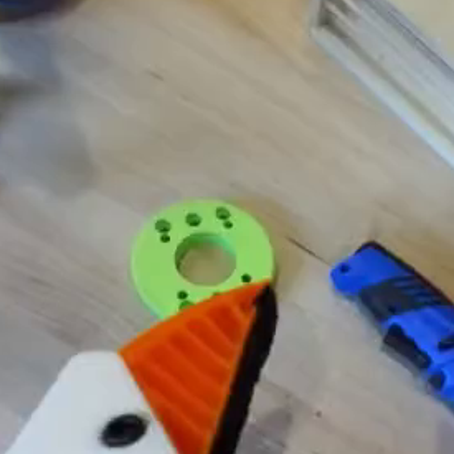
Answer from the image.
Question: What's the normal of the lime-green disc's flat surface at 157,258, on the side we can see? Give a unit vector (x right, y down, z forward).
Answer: [0.01, -0.45, -0.89]

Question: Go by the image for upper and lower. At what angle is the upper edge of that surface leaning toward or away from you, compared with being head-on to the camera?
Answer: 24° away

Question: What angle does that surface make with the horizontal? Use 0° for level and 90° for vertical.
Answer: 1°

